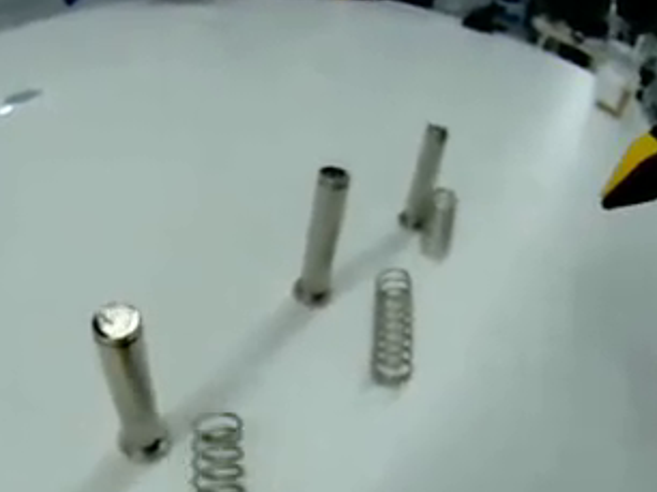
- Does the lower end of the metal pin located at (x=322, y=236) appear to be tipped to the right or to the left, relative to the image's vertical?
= Left
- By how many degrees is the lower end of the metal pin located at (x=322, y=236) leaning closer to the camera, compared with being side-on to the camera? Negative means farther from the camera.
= -36
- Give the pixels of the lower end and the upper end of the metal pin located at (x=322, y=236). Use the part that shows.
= (x=308, y=305) and (x=335, y=167)
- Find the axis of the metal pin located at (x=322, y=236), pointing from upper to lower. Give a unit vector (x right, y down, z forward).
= [-0.17, 0.79, 0.58]
